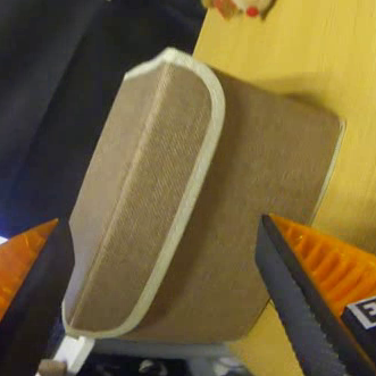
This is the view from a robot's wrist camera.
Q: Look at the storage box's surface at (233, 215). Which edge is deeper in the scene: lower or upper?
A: The lower edge.
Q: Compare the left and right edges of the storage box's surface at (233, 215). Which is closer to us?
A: The left edge.
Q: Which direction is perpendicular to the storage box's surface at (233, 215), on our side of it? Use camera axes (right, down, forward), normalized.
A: [0.39, 0.27, -0.88]
